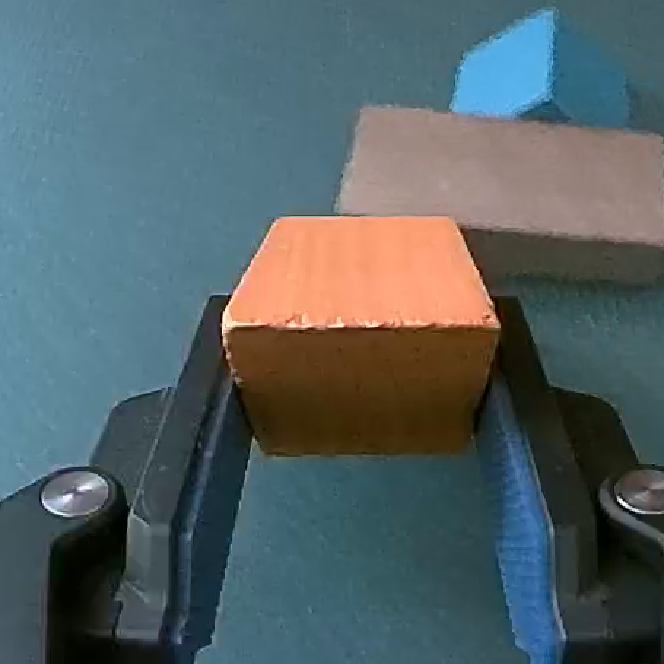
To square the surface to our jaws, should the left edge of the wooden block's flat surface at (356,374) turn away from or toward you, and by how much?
0 deg
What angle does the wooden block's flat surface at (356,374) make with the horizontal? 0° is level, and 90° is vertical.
76 deg
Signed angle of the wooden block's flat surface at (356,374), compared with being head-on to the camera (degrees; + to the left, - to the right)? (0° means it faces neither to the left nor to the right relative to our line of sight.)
1
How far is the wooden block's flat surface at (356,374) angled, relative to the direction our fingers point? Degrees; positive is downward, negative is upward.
12
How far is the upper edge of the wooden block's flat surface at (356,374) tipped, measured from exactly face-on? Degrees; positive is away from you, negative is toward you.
-47
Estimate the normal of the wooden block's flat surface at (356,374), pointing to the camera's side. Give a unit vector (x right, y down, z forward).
x=-0.03, y=0.70, z=-0.72
